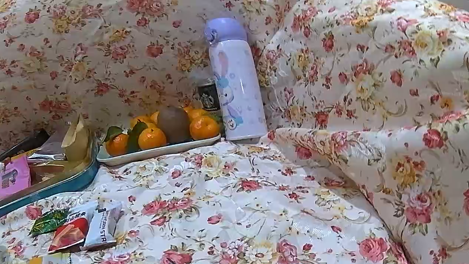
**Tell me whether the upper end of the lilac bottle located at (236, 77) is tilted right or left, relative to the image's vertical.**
Left.

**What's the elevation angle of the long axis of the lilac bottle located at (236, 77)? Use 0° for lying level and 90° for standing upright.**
68°.

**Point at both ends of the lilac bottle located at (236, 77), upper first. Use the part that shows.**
(220, 17) and (248, 138)

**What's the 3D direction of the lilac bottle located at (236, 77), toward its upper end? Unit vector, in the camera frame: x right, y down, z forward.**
x=-0.17, y=-0.99, z=-0.01

